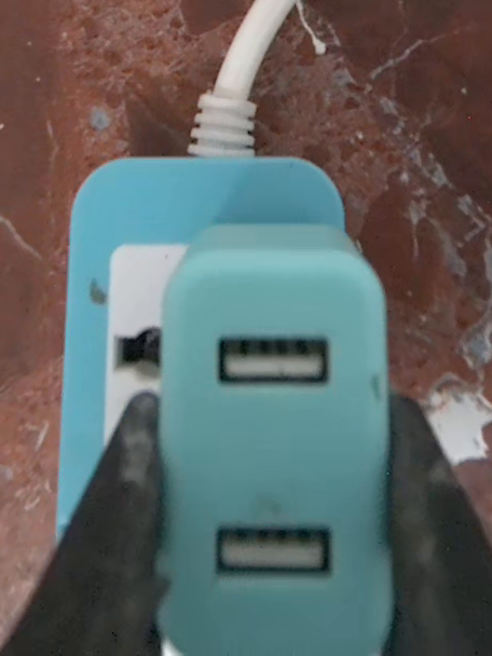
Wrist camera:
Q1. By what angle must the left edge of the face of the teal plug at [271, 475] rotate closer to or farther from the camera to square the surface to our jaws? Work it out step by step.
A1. Normal (right, down, forward): [-0.01, 0.20, -0.98]
Line between the fingertips: [1.00, 0.00, -0.01]
Result: 0 deg.

